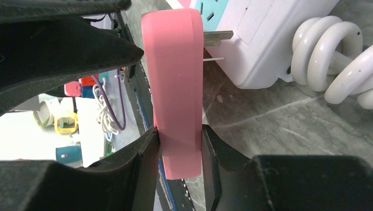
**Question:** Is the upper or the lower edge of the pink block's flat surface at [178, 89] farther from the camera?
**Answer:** lower

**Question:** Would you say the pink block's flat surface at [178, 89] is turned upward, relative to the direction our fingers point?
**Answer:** yep

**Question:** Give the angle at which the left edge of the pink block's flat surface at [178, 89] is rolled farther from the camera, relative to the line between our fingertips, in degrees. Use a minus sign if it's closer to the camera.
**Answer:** -1

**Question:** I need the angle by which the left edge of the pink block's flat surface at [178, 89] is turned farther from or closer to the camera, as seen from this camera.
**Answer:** farther by 2°

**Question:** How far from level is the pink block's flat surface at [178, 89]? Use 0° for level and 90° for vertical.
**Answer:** 63°

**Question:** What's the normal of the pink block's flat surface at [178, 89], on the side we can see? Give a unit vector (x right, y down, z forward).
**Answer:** [0.00, 0.57, -0.82]

